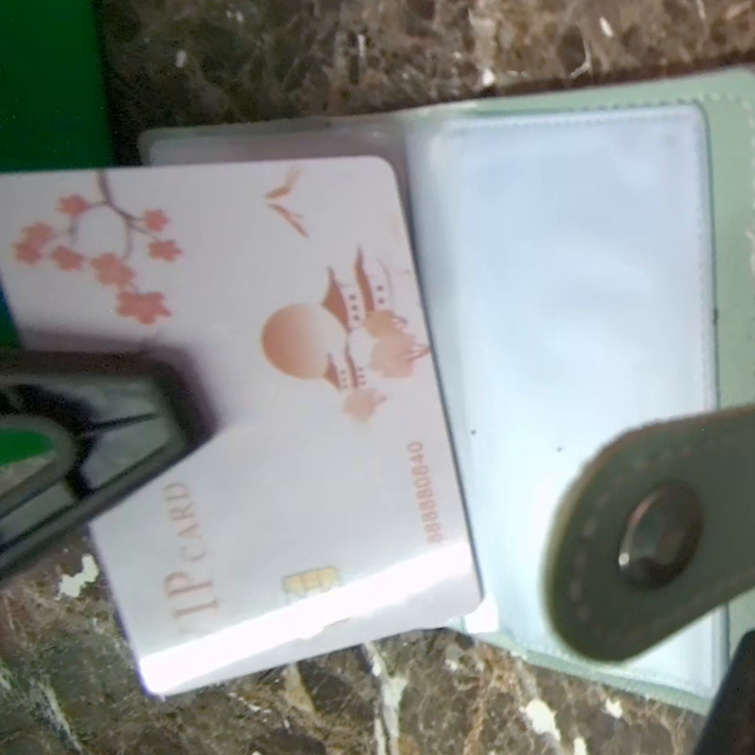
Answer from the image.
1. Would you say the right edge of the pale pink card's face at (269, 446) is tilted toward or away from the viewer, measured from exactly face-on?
toward
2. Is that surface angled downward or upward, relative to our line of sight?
down
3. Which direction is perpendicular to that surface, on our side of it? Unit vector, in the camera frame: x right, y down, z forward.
[-0.19, 0.17, -0.97]
